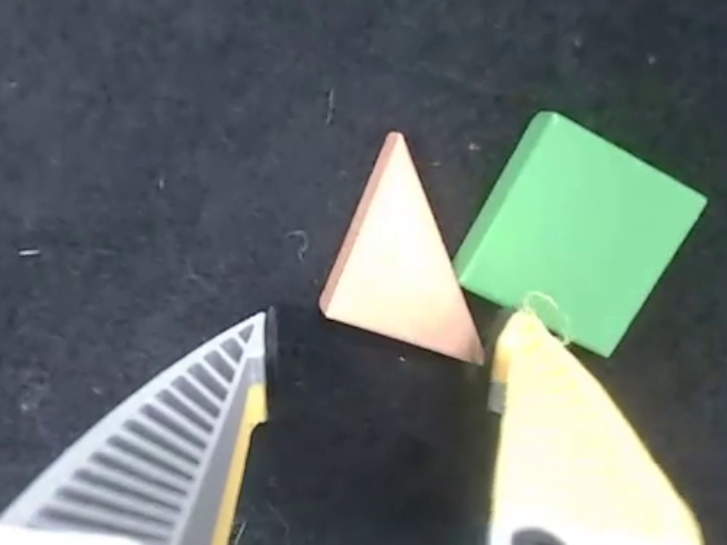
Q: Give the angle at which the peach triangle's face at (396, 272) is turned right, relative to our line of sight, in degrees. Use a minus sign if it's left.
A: 11
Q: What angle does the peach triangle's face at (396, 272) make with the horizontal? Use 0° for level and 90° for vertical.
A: 3°.
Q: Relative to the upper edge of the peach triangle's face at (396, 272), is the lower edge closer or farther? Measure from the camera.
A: Farther.
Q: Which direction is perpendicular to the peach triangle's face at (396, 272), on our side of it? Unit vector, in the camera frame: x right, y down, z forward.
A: [0.13, 0.16, -0.98]
